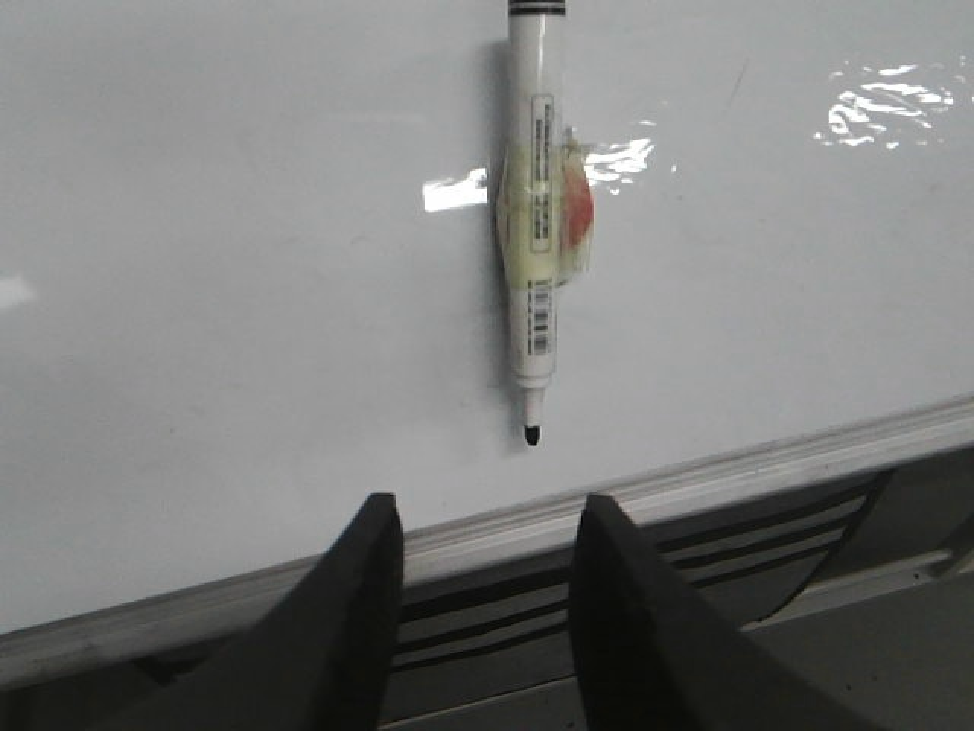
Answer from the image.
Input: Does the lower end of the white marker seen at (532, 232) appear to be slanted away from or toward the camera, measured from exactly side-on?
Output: Away.
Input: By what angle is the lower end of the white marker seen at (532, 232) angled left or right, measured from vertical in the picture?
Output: 0°.
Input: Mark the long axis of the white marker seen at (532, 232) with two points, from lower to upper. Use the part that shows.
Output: (531, 443) and (534, 0)
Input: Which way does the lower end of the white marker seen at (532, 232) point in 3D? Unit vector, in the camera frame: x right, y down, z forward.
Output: x=0.02, y=0.92, z=0.39
